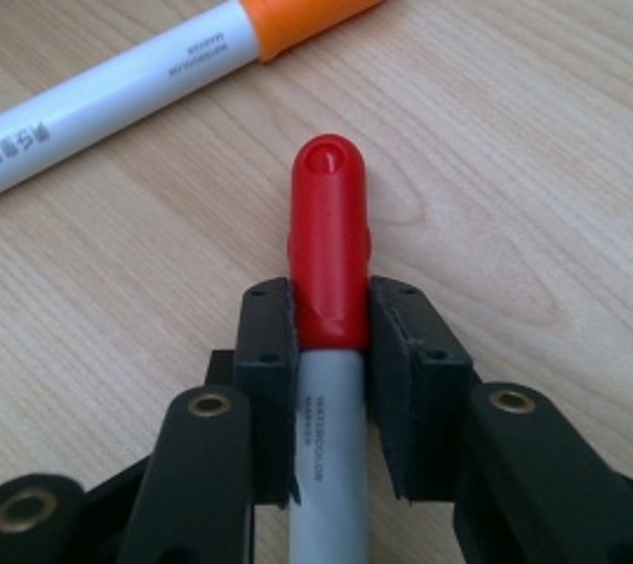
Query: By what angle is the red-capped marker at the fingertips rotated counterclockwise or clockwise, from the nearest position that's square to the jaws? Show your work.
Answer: Ends: upper [326, 135]; lower [332, 349]
Axis, lower to upper (right, down, forward): x=-0.02, y=-0.97, z=0.23
Fingers: x=-0.06, y=-0.31, z=0.95
Result: Counterclockwise by 1°.
